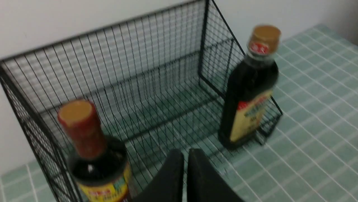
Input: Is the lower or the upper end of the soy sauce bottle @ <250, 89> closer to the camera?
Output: Upper.
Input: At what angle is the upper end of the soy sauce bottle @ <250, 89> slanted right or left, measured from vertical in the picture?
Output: 16° right.
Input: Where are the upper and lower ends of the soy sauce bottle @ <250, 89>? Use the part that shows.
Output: <269, 25> and <233, 150>
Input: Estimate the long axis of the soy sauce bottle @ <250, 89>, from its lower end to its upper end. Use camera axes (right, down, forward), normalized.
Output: (-0.01, -0.67, -0.74)
